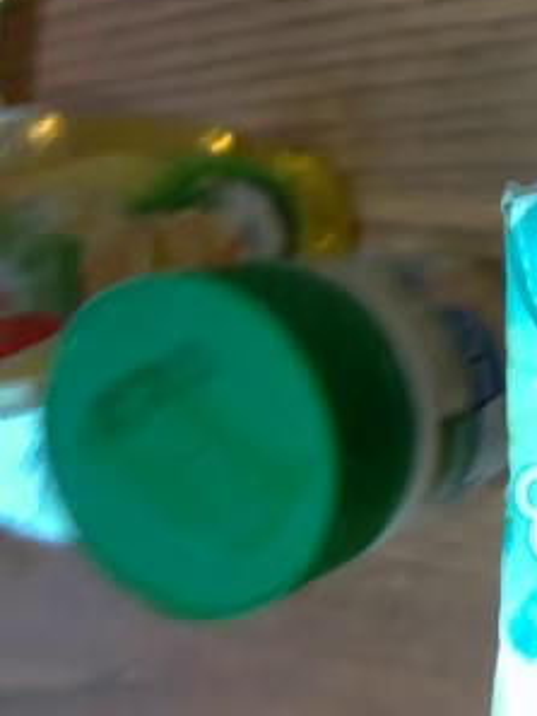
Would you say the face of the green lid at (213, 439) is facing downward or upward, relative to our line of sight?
down
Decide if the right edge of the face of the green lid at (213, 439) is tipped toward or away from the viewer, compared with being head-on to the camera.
toward
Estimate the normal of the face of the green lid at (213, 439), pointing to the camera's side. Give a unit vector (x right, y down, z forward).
(-0.68, 0.17, -0.71)
